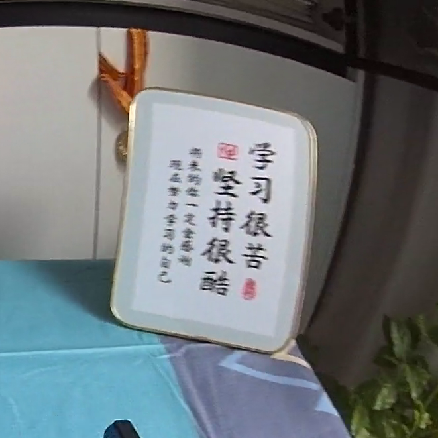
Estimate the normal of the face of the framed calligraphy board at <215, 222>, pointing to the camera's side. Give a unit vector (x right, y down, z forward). (0.17, -0.09, -0.98)
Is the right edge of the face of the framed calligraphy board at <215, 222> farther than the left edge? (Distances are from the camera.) yes
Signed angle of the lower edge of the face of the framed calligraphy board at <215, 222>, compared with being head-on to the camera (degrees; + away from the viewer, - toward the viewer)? -5
